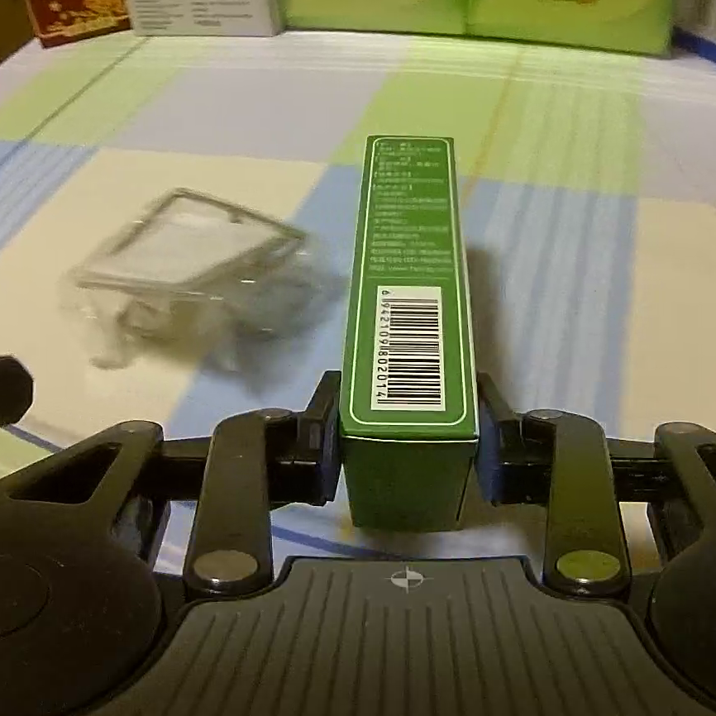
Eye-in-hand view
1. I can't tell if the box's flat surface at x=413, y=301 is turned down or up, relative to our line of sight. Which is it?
Up
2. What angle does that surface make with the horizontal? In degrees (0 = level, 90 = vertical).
3 deg
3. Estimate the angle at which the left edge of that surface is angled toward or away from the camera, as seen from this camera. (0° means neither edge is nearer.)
0 deg
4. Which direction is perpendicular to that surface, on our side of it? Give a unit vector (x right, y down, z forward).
x=-0.06, y=-0.59, z=-0.81
